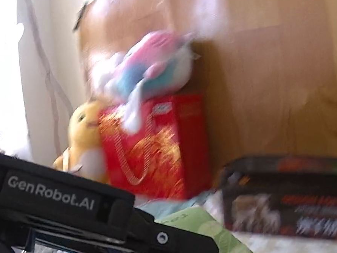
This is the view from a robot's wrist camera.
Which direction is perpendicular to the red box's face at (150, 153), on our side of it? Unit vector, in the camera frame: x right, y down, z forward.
(-0.59, 0.11, -0.80)
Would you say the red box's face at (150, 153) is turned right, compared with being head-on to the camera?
no
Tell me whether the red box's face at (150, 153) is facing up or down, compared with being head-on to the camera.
down
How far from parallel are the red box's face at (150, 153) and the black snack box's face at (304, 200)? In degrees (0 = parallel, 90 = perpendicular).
5 degrees
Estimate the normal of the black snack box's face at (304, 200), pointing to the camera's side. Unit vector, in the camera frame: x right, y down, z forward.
(-0.54, 0.05, -0.84)
